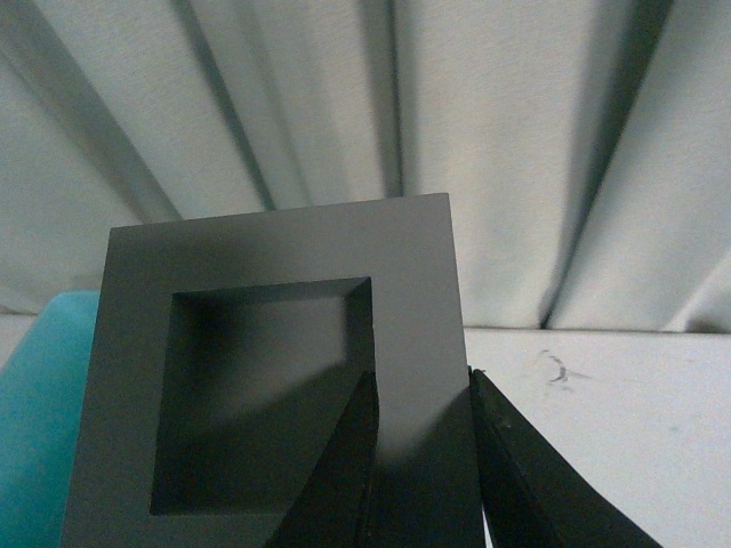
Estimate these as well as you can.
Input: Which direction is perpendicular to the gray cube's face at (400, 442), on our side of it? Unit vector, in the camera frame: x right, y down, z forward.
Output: x=-0.13, y=-0.33, z=-0.94
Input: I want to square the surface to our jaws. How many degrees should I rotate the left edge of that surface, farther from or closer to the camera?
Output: turn it 8 degrees closer to the camera
